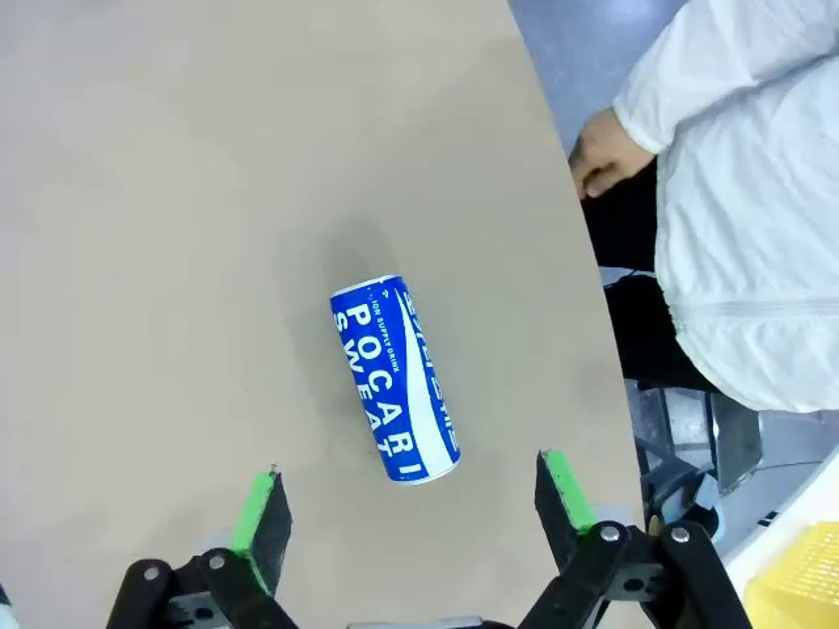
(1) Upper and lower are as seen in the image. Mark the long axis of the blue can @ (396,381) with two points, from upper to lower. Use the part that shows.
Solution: (365,281) and (429,480)
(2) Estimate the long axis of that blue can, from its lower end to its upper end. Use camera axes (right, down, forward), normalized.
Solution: x=-0.29, y=-0.95, z=-0.07
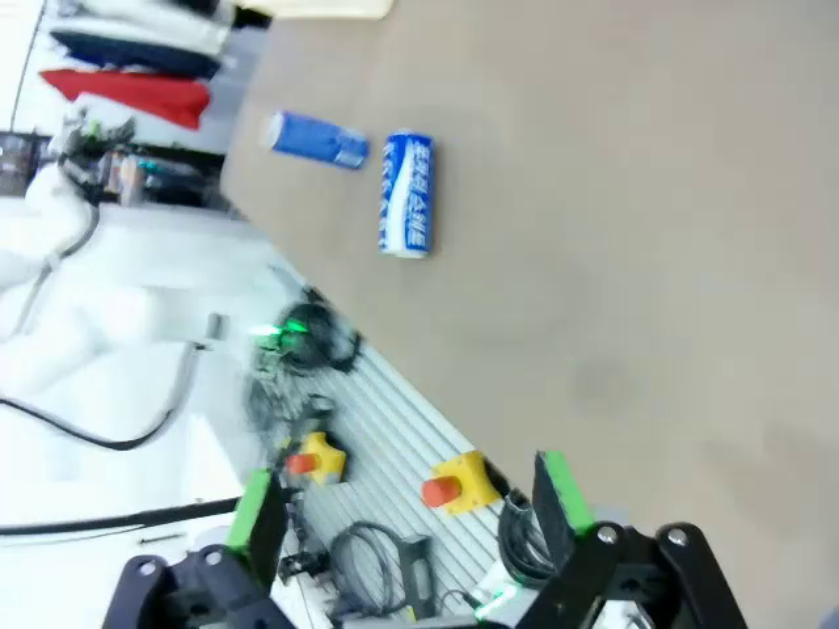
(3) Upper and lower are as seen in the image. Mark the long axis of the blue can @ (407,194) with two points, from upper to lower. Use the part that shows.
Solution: (410,131) and (404,256)
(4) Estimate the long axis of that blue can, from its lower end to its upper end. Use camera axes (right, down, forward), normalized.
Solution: x=0.05, y=-1.00, z=-0.06
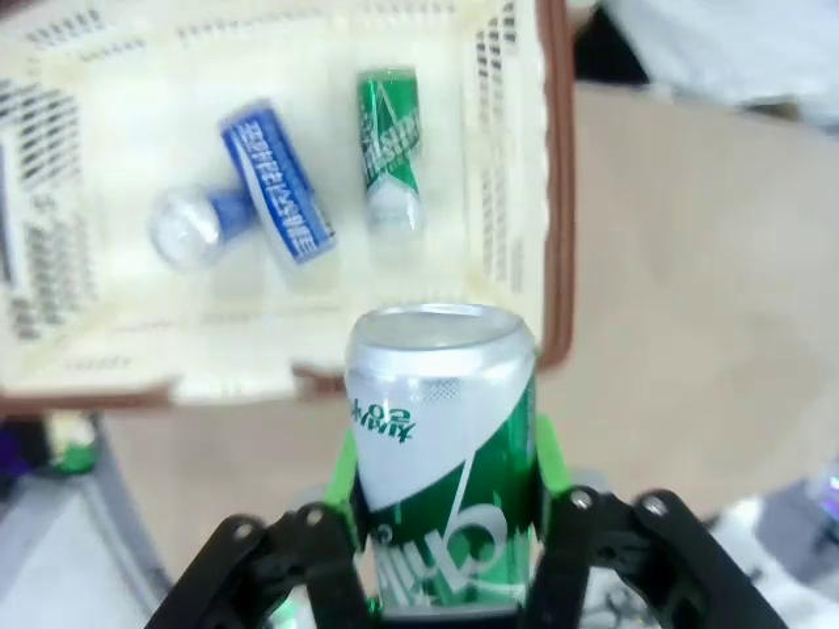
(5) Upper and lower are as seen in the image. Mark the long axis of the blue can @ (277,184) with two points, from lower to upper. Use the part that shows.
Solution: (313,259) and (242,108)
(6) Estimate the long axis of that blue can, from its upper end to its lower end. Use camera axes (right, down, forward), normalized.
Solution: x=0.41, y=0.88, z=0.25
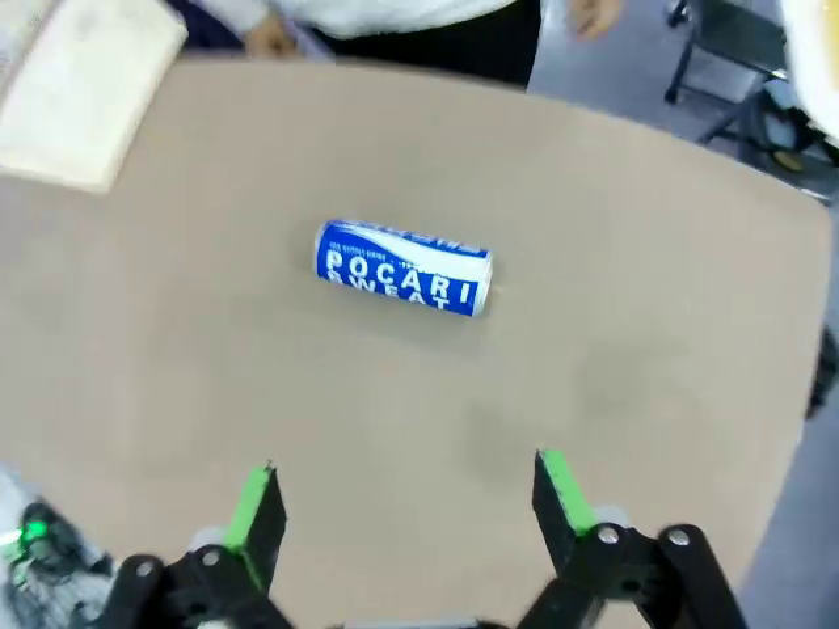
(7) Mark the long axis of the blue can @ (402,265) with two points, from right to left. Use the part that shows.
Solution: (488,287) and (315,244)
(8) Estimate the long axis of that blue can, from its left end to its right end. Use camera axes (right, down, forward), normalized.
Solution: x=0.95, y=0.26, z=-0.17
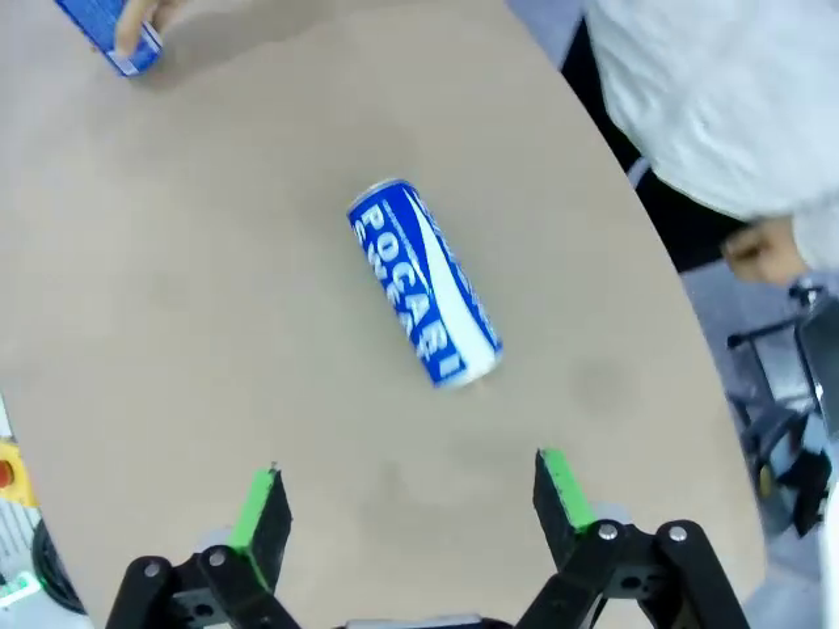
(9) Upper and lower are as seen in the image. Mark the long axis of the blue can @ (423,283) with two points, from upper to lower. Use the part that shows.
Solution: (371,188) and (475,379)
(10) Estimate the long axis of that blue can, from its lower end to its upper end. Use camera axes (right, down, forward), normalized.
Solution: x=-0.48, y=-0.88, z=0.07
